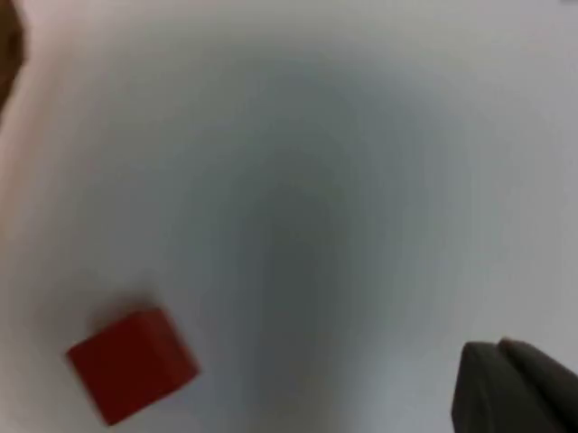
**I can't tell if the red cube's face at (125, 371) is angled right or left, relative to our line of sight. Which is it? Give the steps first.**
Normal (right, down, forward): x=-0.08, y=-0.14, z=-0.99
Result: left

